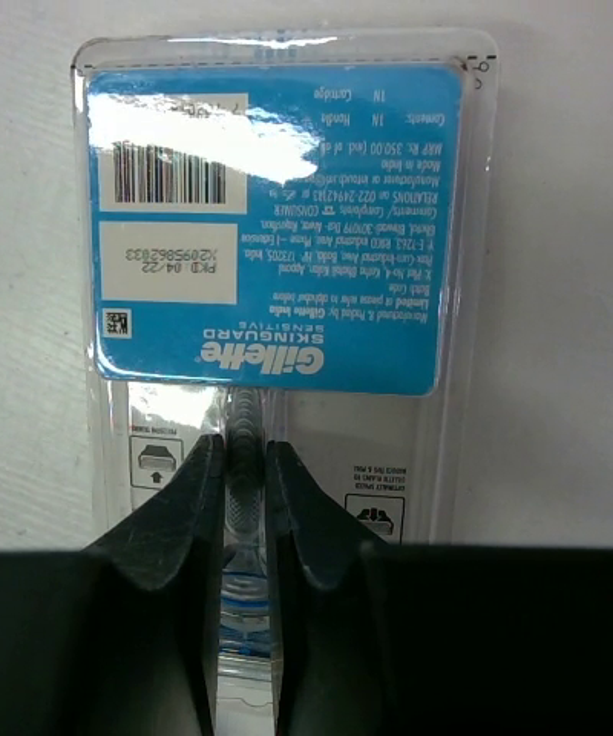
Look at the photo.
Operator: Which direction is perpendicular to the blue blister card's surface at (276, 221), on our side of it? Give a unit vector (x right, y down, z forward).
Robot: x=-0.06, y=0.26, z=-0.96
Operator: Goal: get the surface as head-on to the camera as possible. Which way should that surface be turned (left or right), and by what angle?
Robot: turn it 6° right
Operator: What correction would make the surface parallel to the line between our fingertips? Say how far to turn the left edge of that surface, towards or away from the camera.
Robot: turn it 9° towards the camera
